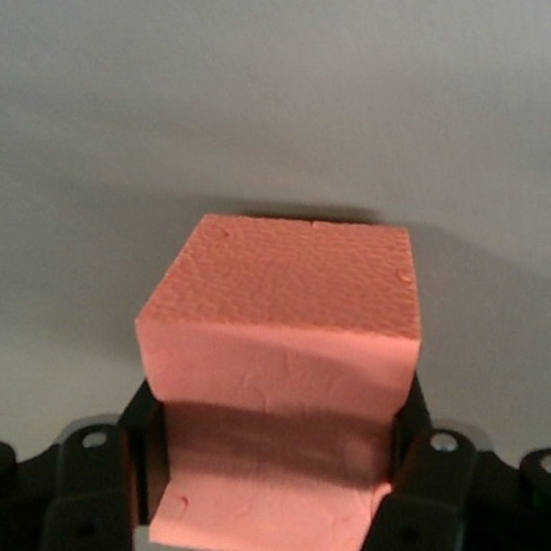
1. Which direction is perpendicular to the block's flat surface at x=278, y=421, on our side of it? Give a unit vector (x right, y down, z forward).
[-0.12, 0.48, -0.87]
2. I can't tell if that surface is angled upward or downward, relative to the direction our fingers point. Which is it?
downward
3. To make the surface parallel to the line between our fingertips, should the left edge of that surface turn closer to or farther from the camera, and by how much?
turn it closer to the camera by 3°
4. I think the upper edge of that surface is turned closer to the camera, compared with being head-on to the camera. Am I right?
yes
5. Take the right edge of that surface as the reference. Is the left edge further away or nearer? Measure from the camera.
further away
